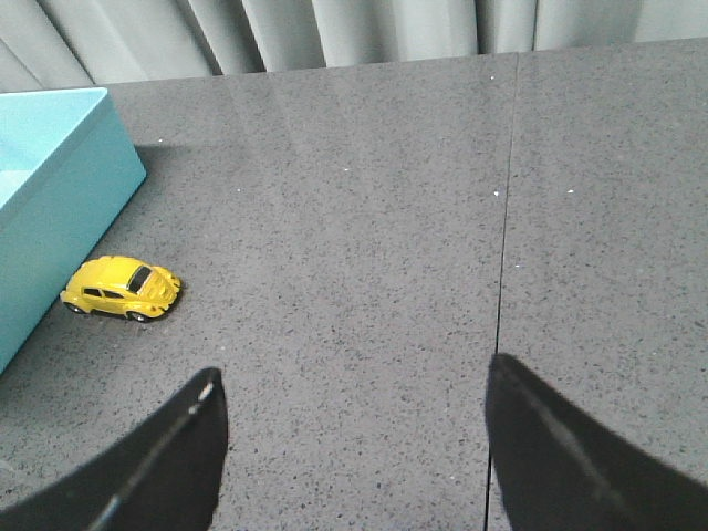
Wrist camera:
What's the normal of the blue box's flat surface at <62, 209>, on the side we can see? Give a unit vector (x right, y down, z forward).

[0.96, 0.12, -0.26]

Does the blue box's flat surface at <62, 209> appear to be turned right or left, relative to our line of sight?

Right

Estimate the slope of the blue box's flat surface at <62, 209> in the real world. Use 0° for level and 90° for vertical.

85°

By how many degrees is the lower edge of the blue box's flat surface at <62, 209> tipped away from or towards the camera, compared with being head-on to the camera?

6° away

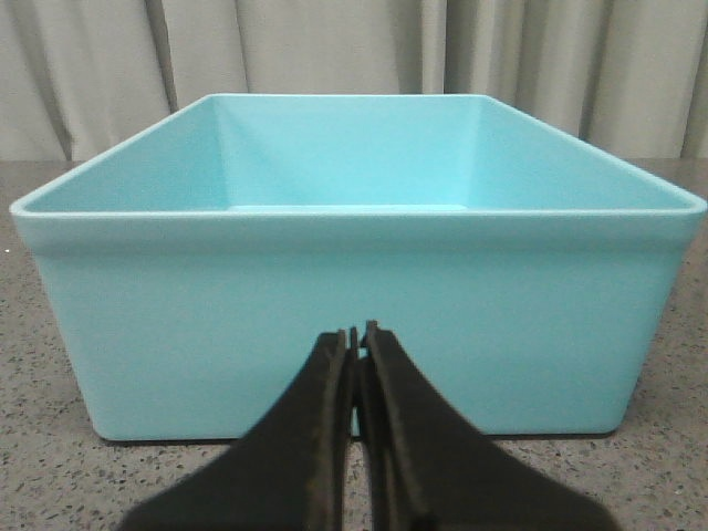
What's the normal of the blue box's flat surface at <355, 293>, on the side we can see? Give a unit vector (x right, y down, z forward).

[0.02, 0.48, -0.88]

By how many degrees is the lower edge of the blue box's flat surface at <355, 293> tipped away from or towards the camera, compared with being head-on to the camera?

32° away

